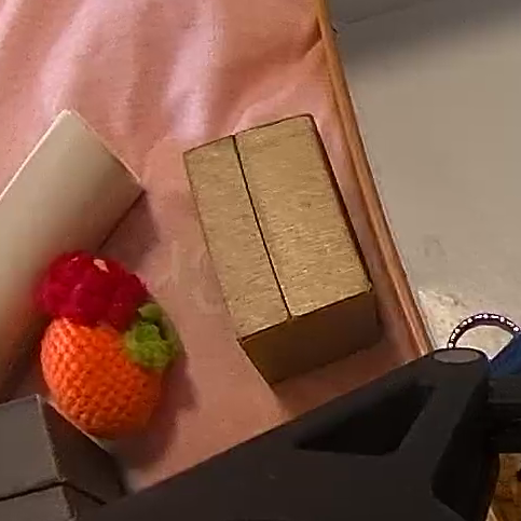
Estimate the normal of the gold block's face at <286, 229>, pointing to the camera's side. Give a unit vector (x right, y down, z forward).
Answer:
(-0.18, -0.33, -0.92)
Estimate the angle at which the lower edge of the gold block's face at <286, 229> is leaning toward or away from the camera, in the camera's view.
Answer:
toward by 22 deg
